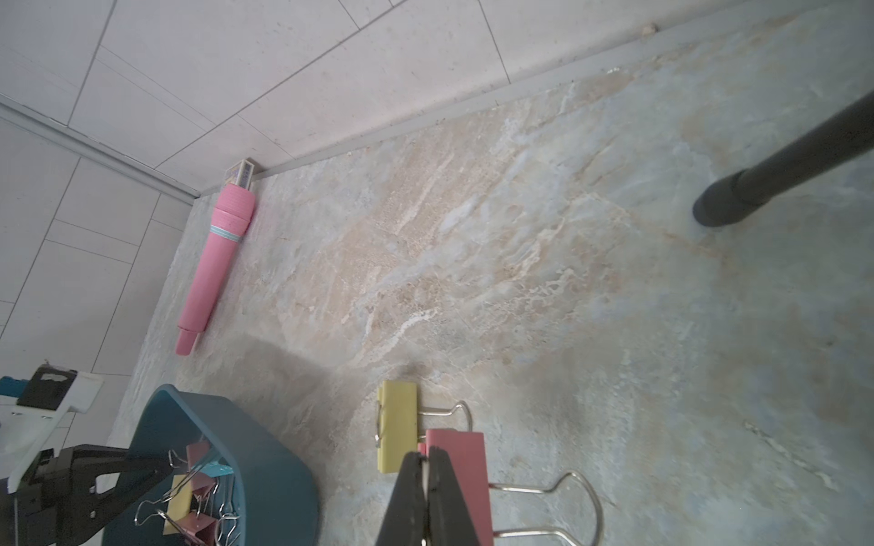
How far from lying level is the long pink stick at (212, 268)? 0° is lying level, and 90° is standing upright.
3°.
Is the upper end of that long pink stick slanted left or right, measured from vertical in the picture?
Right.
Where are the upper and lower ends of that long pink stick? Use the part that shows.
(241, 187) and (181, 355)
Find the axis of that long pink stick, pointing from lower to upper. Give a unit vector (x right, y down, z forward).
[0.36, -0.93, 0.06]
